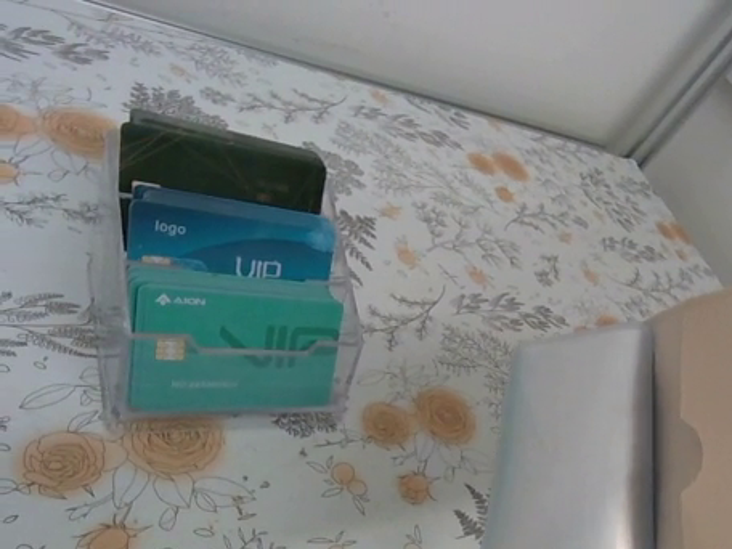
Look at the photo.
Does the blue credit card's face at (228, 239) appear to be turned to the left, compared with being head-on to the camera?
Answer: no
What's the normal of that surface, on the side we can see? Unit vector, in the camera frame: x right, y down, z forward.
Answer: x=0.44, y=0.15, z=-0.88
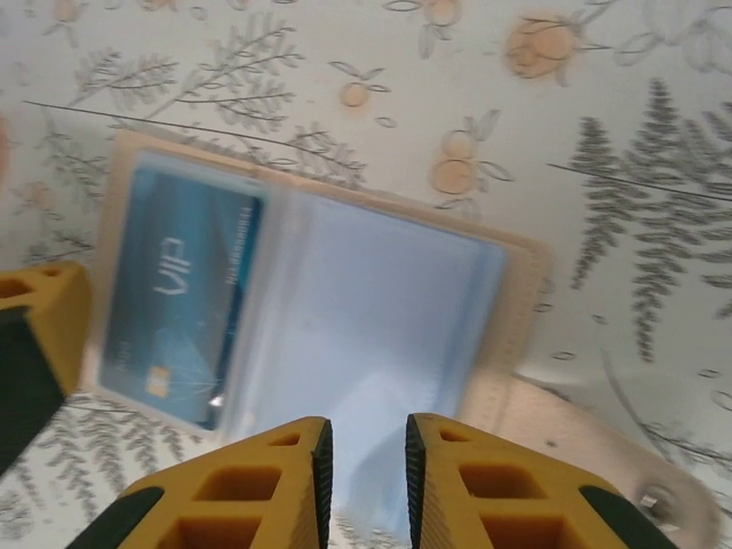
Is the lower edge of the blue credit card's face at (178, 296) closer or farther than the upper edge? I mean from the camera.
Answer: farther
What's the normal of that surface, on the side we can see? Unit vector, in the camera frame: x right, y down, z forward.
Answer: x=-0.26, y=0.09, z=-0.96
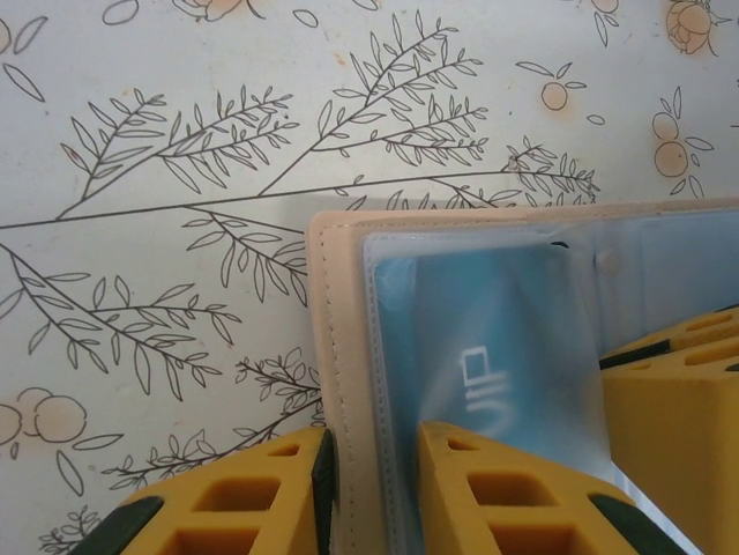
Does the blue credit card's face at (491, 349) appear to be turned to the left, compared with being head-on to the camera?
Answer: no
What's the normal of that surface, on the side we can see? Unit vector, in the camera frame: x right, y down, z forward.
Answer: x=0.31, y=-0.05, z=-0.95
